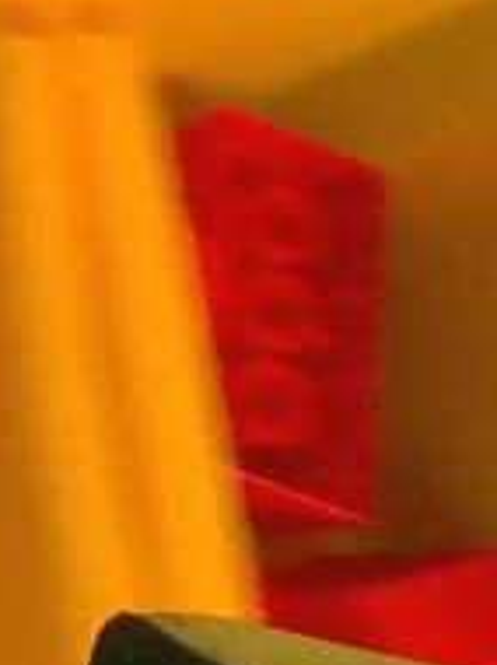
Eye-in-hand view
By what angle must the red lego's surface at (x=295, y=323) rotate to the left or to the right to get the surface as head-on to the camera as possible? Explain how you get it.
Normal (right, down, forward): (0.58, -0.24, -0.78)
Result: Turn it to the left by 38 degrees.

